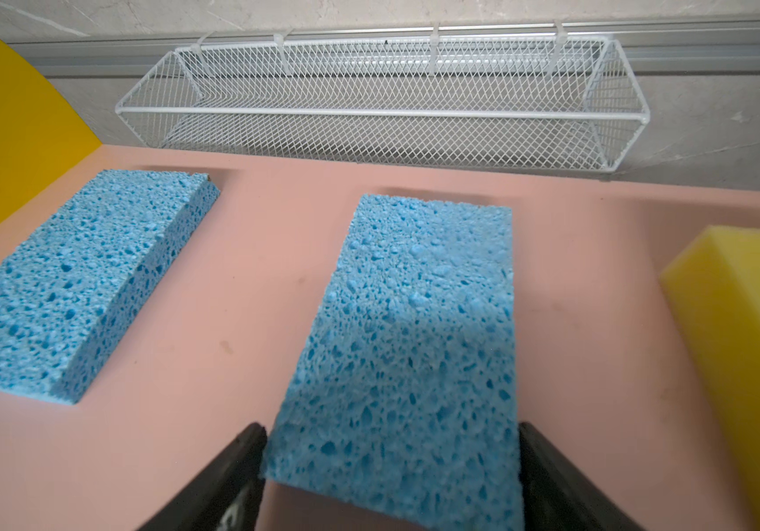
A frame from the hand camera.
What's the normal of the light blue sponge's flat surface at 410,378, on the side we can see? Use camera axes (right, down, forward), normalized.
x=-0.10, y=-0.63, z=-0.77
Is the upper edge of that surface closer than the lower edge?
No
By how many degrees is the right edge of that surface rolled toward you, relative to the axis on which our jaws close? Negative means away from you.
4
